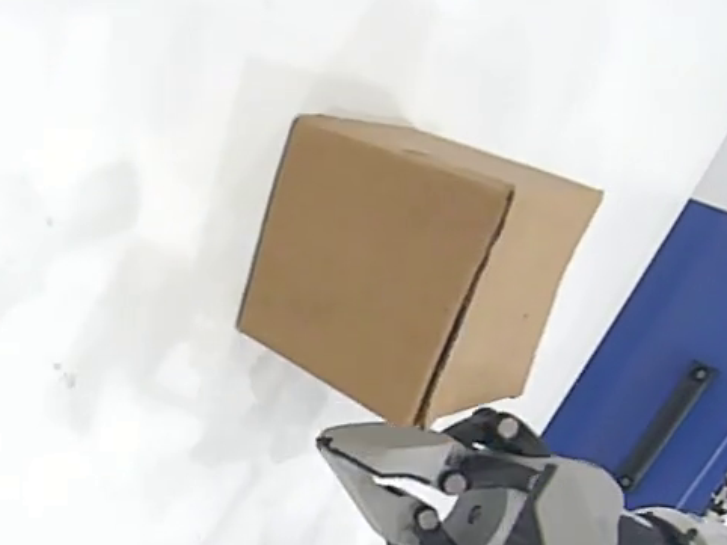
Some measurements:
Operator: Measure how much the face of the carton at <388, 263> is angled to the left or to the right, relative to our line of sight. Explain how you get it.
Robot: Normal (right, down, forward): x=-0.48, y=0.09, z=-0.87
Result: To the left by 27 deg
